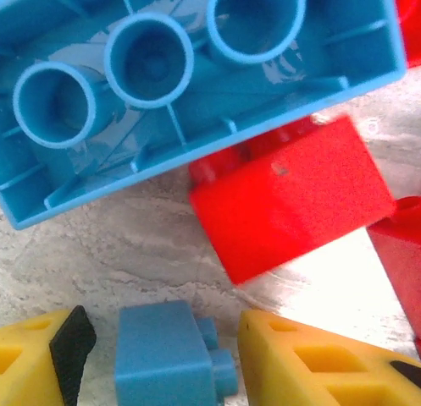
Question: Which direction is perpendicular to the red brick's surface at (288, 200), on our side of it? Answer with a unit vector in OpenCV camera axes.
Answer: (0.08, 0.19, -0.98)

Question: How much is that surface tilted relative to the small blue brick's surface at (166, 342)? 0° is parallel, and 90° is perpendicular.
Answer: 85°

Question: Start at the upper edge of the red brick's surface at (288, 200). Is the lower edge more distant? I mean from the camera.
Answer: yes

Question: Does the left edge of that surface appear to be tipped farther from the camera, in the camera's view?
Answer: no

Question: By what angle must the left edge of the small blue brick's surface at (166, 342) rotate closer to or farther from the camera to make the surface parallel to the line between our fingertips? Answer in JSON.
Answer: {"turn": "closer", "degrees": 7}

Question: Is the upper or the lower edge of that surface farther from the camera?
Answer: upper

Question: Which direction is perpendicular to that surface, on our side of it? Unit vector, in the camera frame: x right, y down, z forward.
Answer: (-0.11, -0.99, -0.12)

